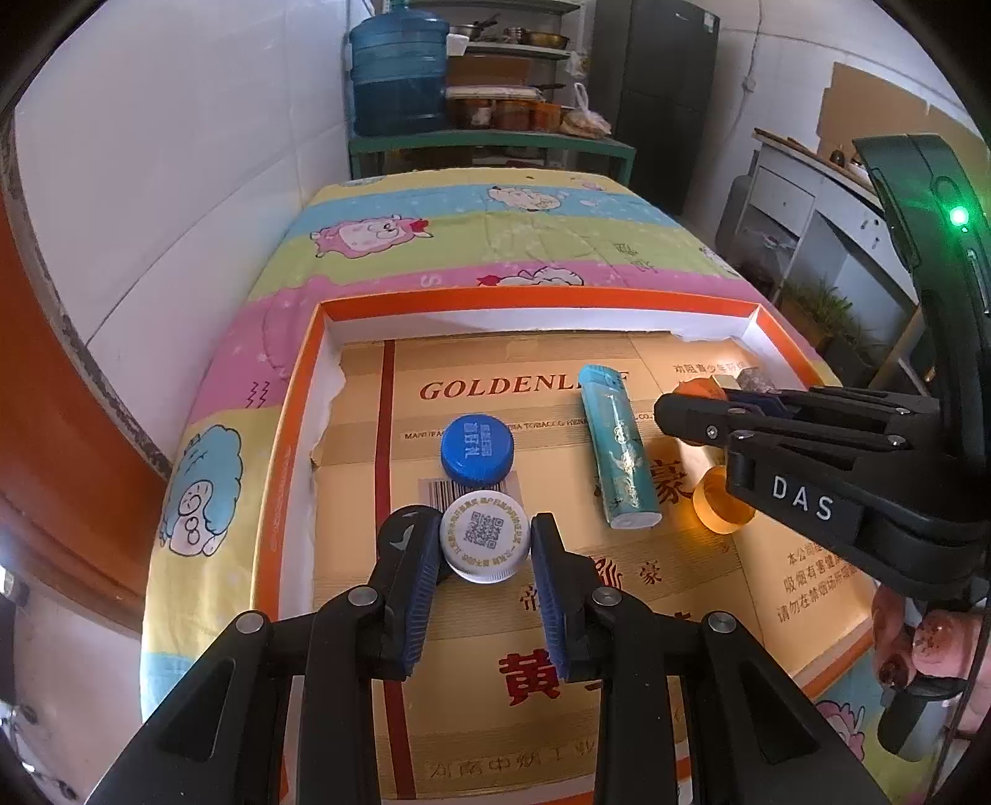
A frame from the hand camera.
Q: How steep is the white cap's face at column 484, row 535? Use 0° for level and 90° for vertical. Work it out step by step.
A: Normal (right, down, forward): [0.01, -0.57, -0.82]
Up: [0.05, -0.68, -0.73]
Result: 8 degrees.
